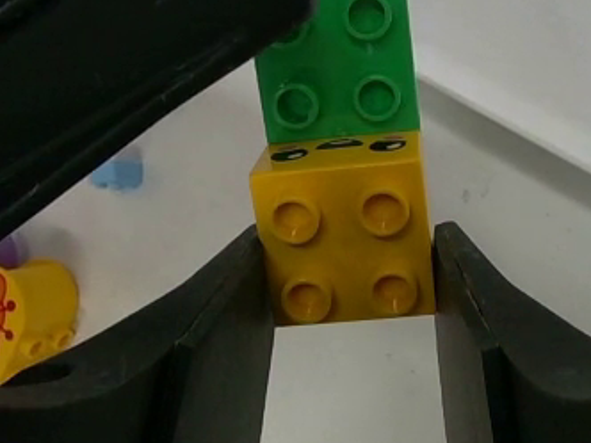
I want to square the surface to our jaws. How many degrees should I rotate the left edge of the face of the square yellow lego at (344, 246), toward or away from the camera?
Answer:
Turn it 3 degrees toward the camera.
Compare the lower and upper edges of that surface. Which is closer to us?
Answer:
The upper edge.
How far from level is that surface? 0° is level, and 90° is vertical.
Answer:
32 degrees.
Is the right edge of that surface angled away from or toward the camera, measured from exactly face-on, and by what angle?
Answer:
6 degrees toward the camera.
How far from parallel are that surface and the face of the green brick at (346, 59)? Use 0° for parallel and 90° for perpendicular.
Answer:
3 degrees.
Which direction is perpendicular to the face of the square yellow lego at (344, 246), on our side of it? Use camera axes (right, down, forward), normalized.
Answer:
(-0.17, 0.31, -0.94)
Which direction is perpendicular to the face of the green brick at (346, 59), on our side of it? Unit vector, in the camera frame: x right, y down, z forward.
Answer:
(-0.11, 0.31, -0.94)
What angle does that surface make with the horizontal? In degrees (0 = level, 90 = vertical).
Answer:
34 degrees.
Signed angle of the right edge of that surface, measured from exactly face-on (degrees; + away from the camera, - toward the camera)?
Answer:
-3
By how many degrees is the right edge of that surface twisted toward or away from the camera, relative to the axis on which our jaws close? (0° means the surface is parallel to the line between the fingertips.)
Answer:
0 degrees.
